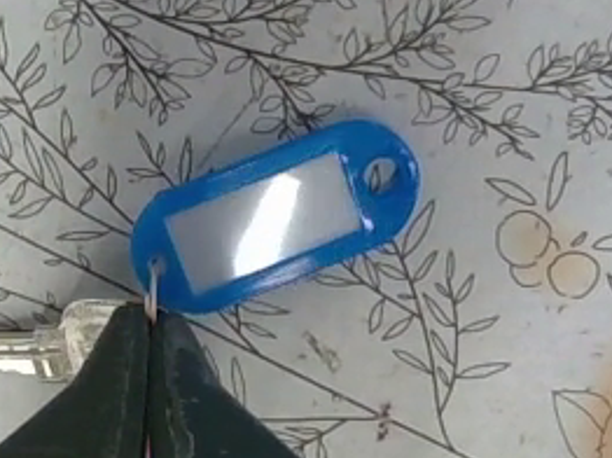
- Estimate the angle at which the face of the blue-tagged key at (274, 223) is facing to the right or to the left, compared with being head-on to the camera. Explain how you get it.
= Normal (right, down, forward): x=0.06, y=0.22, z=-0.97
Result: 2° right
